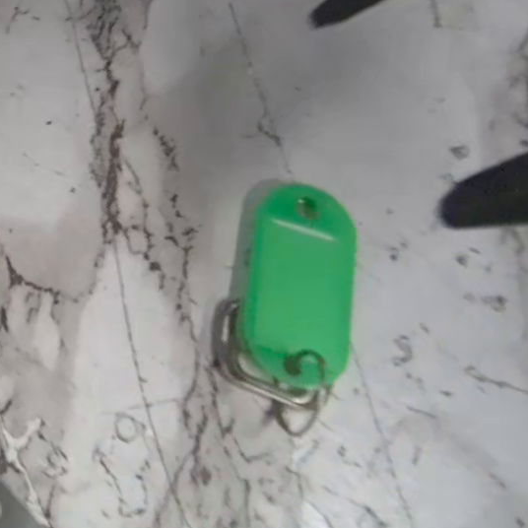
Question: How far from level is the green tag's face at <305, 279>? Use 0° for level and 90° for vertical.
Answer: 1°.

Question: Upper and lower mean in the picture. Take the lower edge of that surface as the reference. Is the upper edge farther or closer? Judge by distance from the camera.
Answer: Farther.

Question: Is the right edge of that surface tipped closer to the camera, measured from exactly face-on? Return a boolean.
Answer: False

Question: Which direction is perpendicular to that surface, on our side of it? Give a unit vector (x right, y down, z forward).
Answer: (0.47, -0.32, -0.82)

